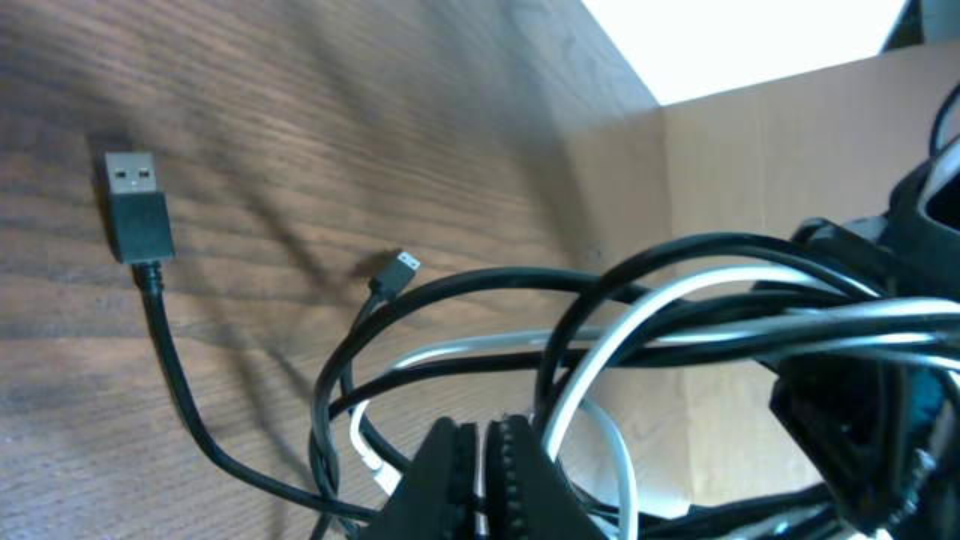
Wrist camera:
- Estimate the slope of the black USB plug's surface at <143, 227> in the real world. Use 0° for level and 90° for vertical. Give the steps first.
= Normal (right, down, forward): x=0.76, y=-0.05, z=-0.65
Up: x=0.85, y=-0.08, z=-0.52
Result: 9°.
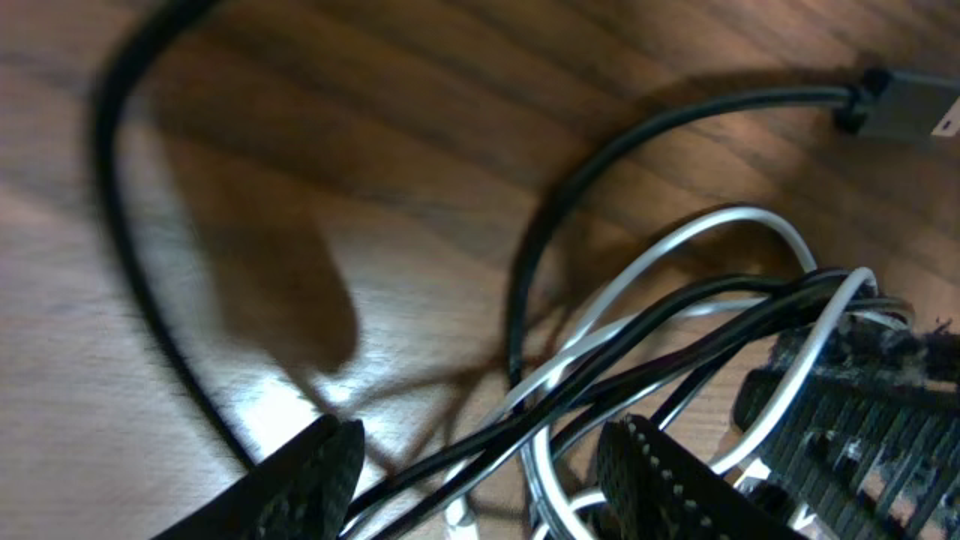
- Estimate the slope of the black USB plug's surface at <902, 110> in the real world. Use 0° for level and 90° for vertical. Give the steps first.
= Normal (right, down, forward): x=0.29, y=0.58, z=-0.76
Up: x=0.29, y=0.37, z=-0.88
Result: 14°.
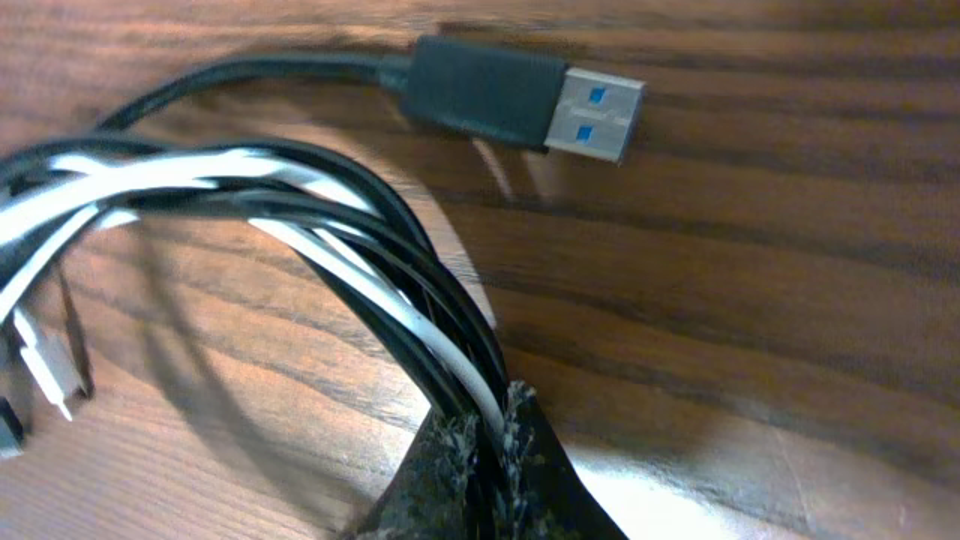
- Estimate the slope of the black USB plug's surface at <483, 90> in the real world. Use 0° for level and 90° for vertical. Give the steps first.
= Normal (right, down, forward): x=-0.33, y=0.16, z=-0.93
Up: x=-0.34, y=0.18, z=-0.92
Result: 1°.
